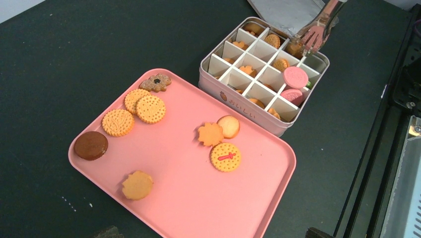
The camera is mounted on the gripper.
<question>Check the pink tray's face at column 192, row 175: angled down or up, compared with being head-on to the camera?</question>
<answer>up</answer>
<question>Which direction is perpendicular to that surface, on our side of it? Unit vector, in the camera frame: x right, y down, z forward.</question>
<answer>[0.10, -0.45, -0.89]</answer>
